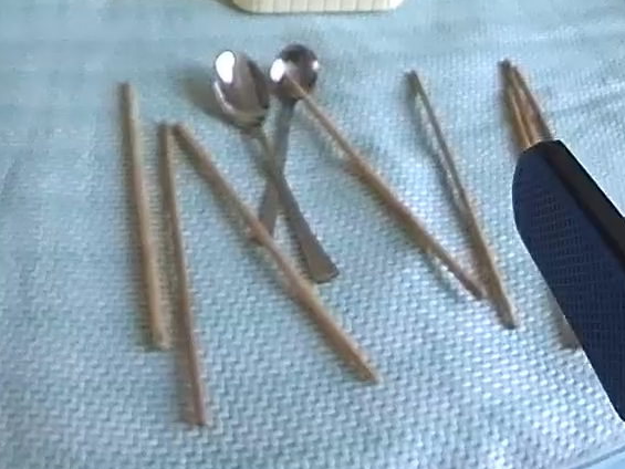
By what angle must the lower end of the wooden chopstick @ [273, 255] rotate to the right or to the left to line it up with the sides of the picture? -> Turn it 38° to the left
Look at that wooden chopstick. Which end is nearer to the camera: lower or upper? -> The lower end
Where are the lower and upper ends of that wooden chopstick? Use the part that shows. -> [375, 382] and [175, 122]
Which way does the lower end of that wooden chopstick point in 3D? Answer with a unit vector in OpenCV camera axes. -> [0.55, 0.66, -0.51]
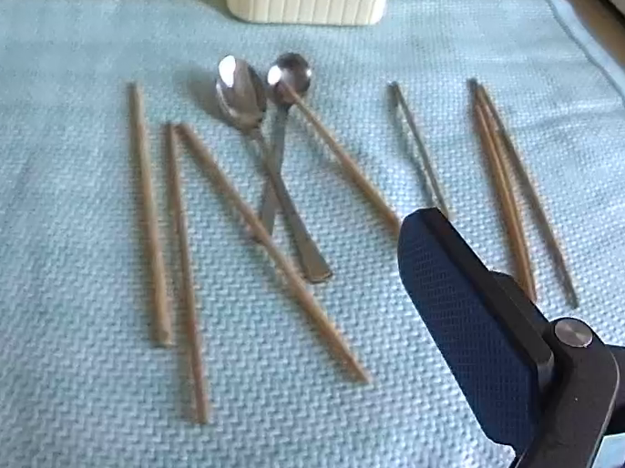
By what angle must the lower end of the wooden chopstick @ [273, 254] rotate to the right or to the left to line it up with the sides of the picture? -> Turn it 36° to the left
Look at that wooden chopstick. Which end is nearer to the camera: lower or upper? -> The lower end
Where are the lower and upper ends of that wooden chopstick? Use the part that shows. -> [367, 383] and [180, 122]
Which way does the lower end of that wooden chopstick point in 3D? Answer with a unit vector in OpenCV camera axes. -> [0.56, 0.72, -0.41]
